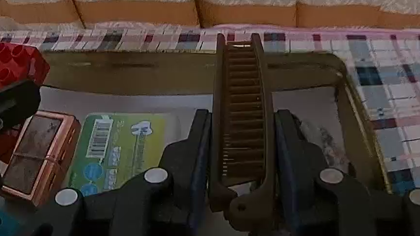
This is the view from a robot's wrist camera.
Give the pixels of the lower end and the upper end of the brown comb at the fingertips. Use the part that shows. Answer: [240, 230] and [241, 33]
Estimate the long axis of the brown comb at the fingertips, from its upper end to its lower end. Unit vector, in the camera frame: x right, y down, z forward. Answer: [-0.06, 0.88, -0.48]
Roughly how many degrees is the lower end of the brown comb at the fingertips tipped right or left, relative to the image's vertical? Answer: 0°.
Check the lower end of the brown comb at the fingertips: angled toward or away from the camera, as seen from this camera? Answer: Toward the camera.
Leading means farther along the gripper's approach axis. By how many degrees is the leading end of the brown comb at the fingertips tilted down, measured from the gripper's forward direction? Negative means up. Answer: -32
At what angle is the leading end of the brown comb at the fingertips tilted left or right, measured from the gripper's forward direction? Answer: 0°.
